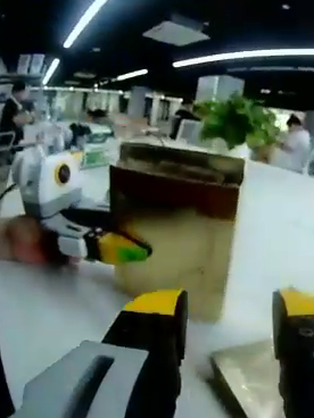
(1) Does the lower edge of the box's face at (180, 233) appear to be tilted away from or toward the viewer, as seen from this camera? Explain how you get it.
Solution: Normal (right, down, forward): x=-0.44, y=0.33, z=-0.83
Result: away from the viewer
